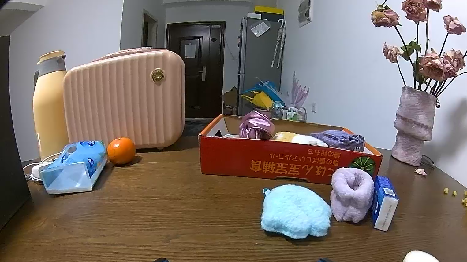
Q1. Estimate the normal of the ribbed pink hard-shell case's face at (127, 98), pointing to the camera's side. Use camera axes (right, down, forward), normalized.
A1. (0.11, 0.23, -0.97)

